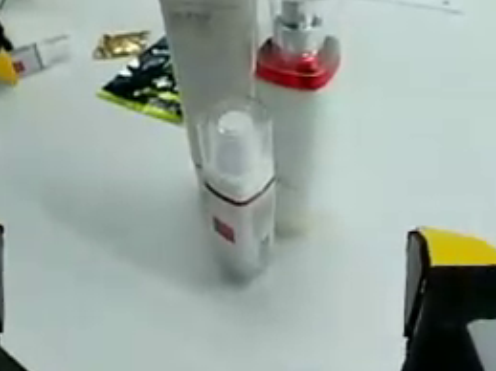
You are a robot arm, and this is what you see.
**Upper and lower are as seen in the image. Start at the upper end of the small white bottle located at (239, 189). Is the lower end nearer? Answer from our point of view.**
No

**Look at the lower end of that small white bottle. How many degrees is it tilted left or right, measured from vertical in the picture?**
Right by 3°

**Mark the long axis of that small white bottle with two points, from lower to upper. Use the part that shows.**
(243, 277) and (234, 101)

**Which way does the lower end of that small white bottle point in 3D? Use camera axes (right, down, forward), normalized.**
x=0.03, y=0.73, z=0.69

